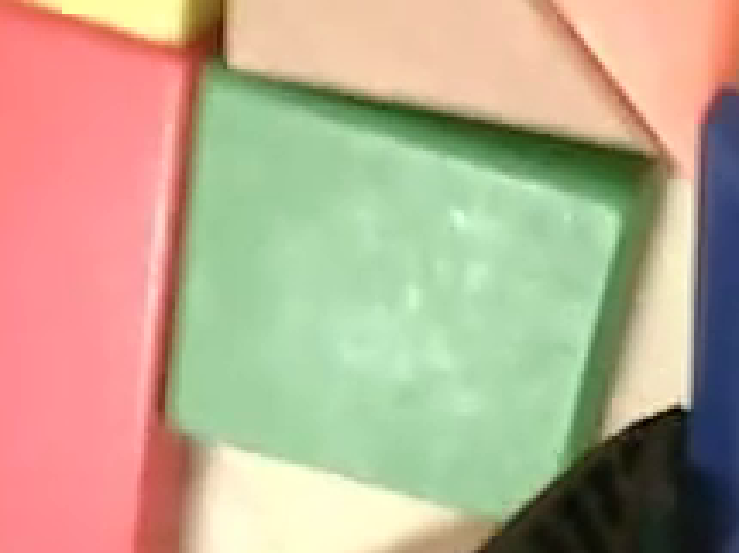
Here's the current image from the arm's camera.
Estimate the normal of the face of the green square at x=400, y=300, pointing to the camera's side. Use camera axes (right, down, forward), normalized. (-0.38, 0.43, -0.82)
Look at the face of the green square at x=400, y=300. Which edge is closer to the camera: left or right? The right edge.
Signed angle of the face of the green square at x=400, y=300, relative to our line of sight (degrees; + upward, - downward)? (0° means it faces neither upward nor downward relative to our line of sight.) -29
